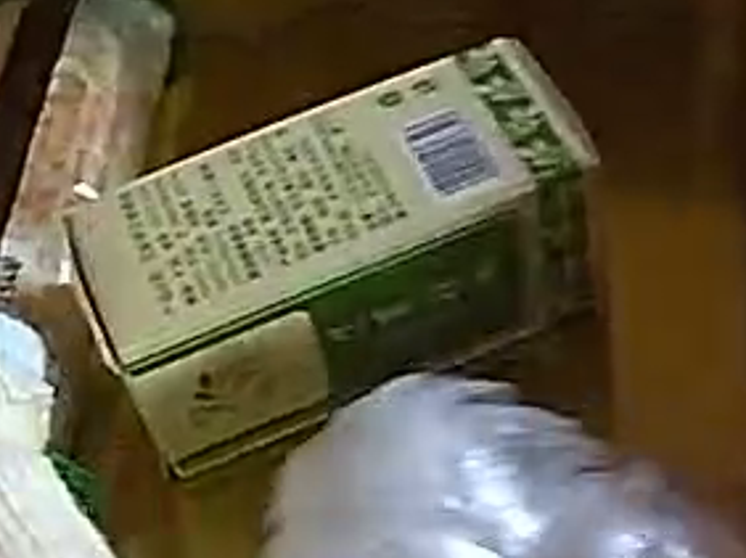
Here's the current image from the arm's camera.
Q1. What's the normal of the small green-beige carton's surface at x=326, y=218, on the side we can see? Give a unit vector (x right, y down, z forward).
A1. (-0.14, -0.61, -0.78)

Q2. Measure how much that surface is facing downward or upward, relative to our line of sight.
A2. 40 deg up

